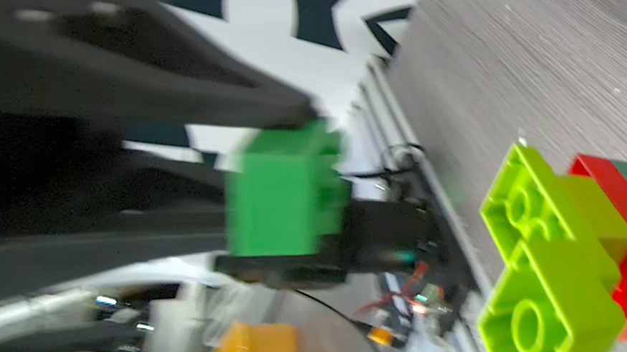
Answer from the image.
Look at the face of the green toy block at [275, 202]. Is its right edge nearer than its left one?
yes
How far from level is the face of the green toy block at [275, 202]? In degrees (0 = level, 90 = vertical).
68°
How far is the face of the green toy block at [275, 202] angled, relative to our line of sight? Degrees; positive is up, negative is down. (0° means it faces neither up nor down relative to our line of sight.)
-28
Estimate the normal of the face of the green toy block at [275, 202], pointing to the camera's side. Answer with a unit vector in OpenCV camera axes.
(-0.24, 0.42, -0.87)
